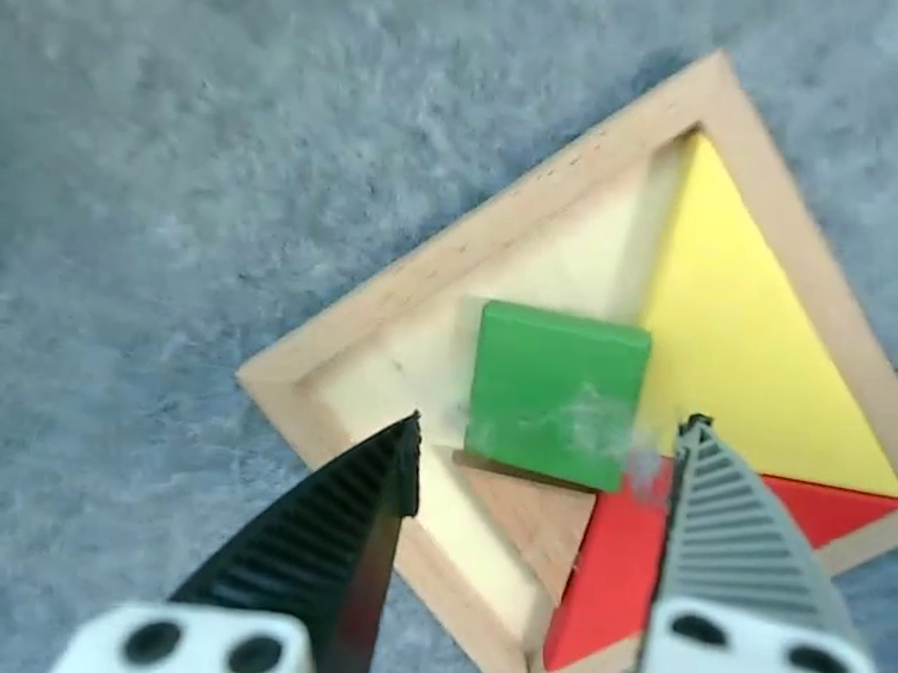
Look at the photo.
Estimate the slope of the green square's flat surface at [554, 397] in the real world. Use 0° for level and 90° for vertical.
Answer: 10°.
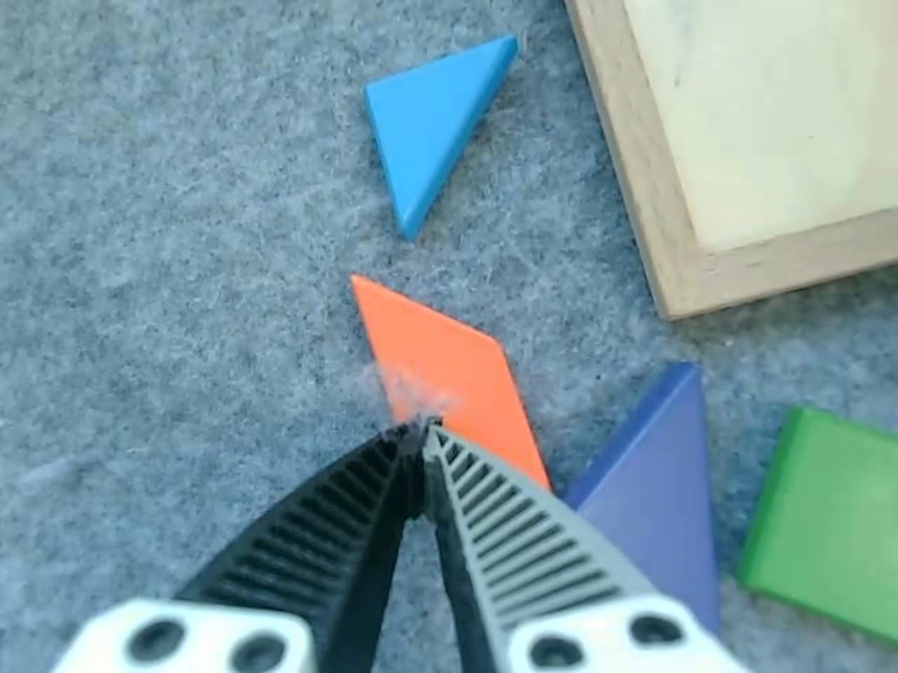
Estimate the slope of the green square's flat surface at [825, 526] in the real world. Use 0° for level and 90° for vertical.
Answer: 1°.
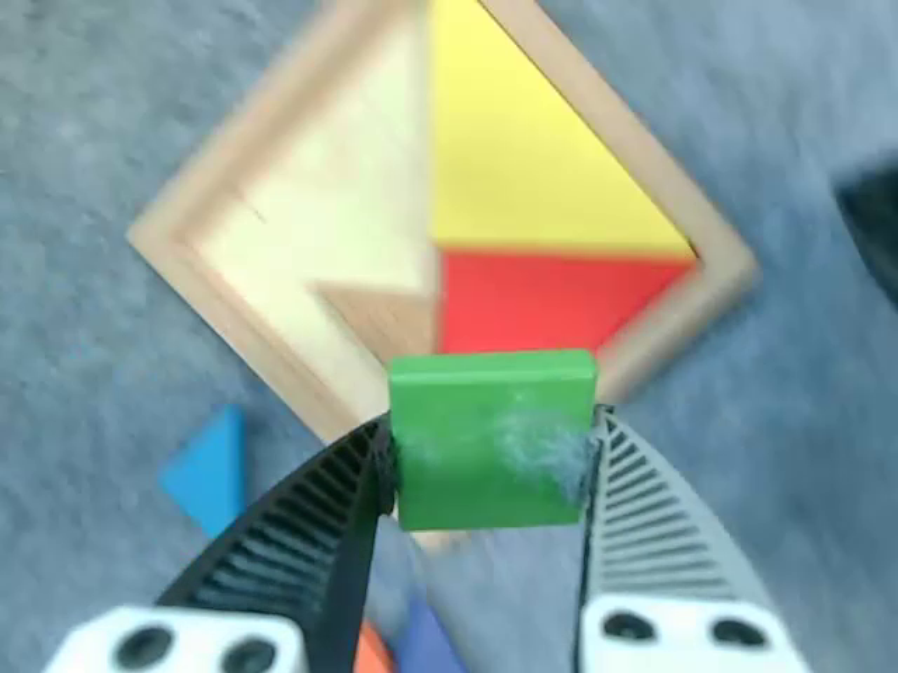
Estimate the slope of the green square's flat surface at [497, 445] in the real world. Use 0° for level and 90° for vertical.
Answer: 13°.
